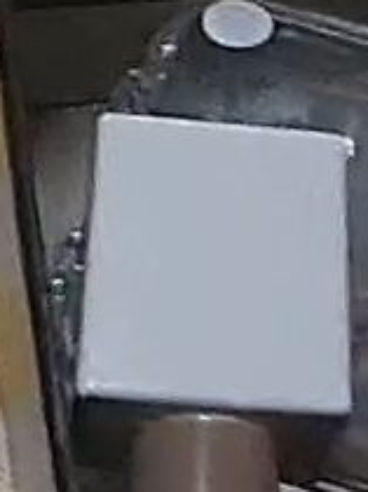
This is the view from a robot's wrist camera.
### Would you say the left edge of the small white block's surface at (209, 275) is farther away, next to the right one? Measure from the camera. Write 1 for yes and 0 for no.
0

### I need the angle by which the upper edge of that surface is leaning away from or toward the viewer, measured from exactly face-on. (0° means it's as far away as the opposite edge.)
Away by 29°.

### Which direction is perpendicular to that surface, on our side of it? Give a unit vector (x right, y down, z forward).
x=0.16, y=-0.49, z=-0.86

